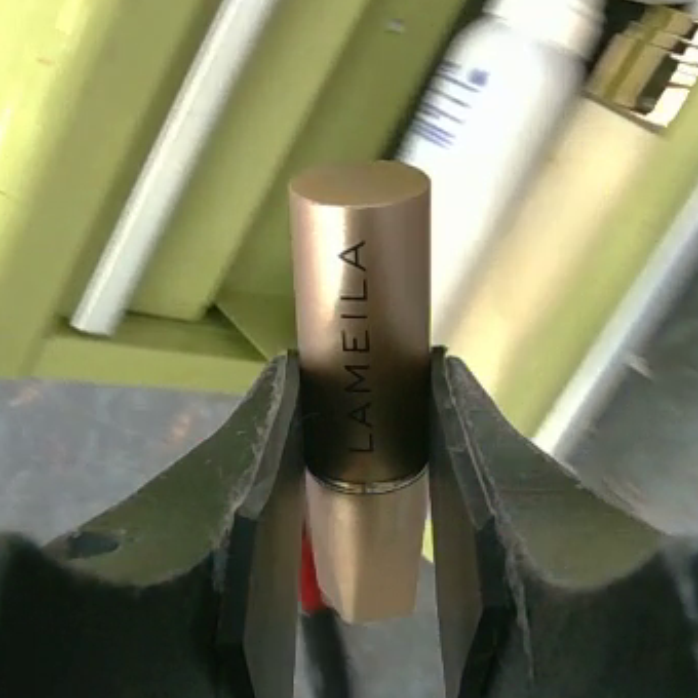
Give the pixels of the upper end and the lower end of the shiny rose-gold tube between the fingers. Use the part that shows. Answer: (357, 163) and (368, 620)
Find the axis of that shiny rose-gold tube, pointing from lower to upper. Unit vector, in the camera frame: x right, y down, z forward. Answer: x=-0.03, y=-0.87, z=-0.49
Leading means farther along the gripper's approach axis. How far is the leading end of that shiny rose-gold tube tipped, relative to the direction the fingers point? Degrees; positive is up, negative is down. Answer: 64
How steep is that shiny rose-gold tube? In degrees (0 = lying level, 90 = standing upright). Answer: 27°
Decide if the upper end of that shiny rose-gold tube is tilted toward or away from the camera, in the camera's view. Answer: toward the camera
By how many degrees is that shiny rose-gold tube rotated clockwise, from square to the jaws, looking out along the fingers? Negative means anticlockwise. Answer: -1
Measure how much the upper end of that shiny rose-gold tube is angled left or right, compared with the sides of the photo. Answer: left by 1°
